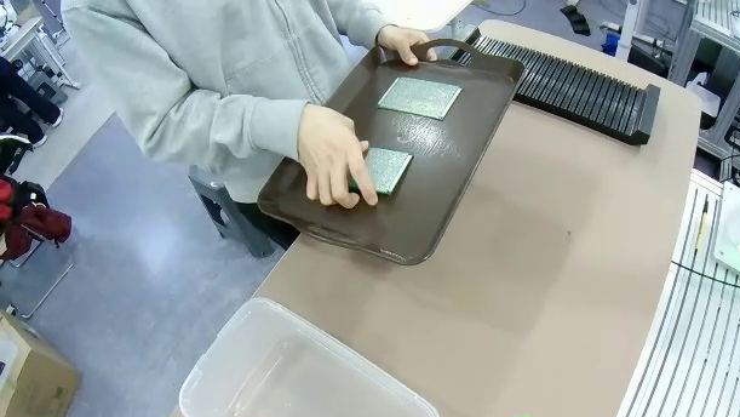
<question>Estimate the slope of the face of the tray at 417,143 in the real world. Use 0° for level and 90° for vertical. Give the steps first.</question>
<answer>Normal (right, down, forward): x=-0.27, y=-0.59, z=-0.76
Up: x=-0.17, y=-0.58, z=-0.80
Result: 6 deg</answer>
